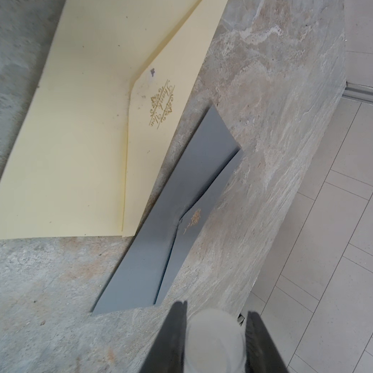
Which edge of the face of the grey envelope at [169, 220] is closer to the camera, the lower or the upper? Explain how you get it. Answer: Normal (right, down, forward): (0.70, 0.41, -0.58)
Result: Upper
